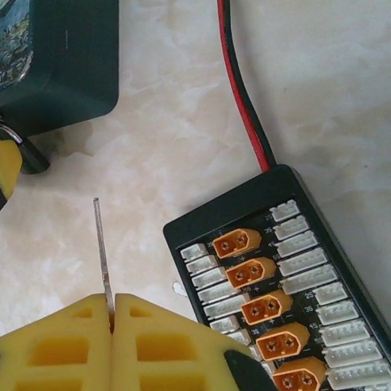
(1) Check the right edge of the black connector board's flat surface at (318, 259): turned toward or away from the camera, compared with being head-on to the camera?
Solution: toward the camera
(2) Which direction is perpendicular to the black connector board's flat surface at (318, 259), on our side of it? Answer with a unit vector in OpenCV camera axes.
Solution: [-0.44, -0.06, -0.89]
